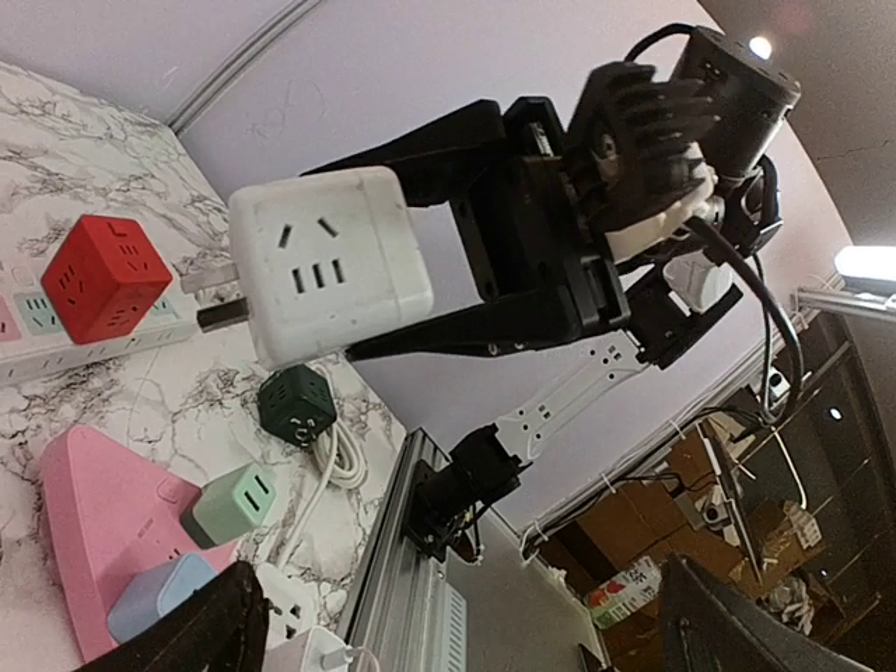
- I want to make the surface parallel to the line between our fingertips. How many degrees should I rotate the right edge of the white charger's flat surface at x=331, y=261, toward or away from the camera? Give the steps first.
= Normal (right, down, forward): x=0.43, y=-0.14, z=-0.89
Line between the fingertips: x=1.00, y=-0.02, z=-0.03
Result: Turn it toward the camera by 27 degrees.
